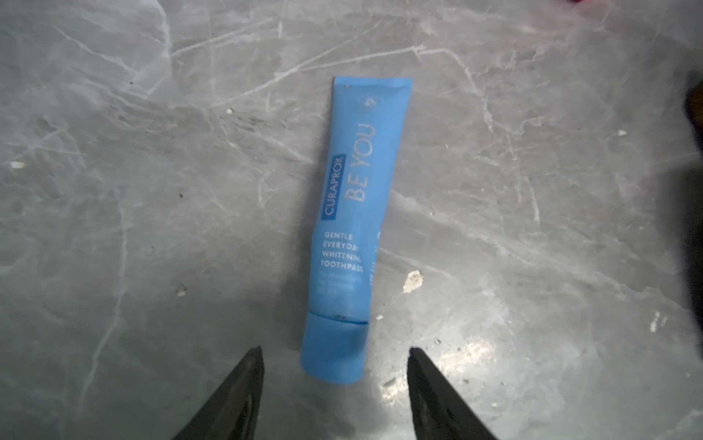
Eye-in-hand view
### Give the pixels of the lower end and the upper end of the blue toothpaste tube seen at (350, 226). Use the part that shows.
(328, 381) and (372, 73)

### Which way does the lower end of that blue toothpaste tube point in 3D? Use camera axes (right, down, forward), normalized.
(-0.15, 0.96, -0.24)

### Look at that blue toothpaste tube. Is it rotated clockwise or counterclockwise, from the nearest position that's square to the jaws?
clockwise

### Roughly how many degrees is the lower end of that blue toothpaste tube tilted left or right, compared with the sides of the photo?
left by 8°

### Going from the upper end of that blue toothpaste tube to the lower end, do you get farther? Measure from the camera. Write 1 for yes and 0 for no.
0

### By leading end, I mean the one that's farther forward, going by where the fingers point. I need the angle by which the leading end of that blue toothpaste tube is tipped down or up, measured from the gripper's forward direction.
up by 50°

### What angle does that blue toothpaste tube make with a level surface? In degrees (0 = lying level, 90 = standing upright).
1°

